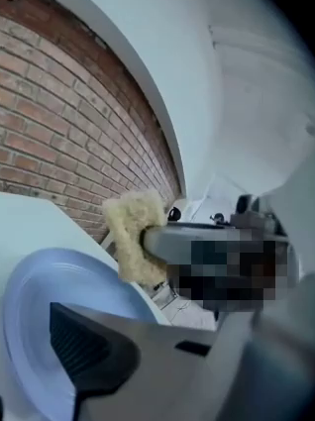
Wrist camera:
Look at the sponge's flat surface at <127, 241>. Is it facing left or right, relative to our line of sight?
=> right
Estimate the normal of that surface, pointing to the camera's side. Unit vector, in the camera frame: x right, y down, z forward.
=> (0.42, 0.00, -0.91)
